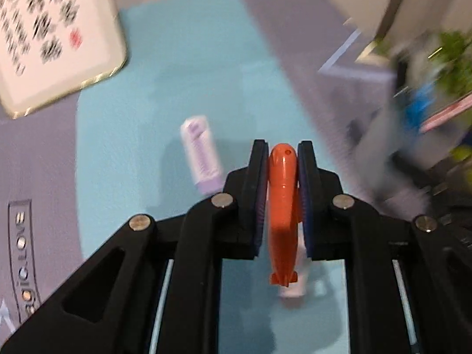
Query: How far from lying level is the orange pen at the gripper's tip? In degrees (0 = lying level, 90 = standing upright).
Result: 19 degrees
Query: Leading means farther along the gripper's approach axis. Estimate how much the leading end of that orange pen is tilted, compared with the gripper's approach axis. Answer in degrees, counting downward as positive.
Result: -51
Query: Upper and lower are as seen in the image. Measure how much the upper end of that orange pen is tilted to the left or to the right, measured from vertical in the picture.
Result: 0 degrees
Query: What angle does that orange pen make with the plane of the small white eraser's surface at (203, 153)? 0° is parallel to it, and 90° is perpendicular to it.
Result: 18 degrees
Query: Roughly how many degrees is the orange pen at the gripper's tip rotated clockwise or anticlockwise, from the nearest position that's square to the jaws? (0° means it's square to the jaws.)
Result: 1 degree anticlockwise
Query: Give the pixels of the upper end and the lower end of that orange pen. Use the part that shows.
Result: (283, 143) and (284, 286)
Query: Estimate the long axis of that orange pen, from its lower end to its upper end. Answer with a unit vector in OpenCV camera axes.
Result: x=0.04, y=-1.00, z=0.06
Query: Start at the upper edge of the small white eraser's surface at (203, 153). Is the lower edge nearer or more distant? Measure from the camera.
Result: nearer
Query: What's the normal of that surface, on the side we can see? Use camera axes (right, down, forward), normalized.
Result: x=0.03, y=-0.36, z=-0.93
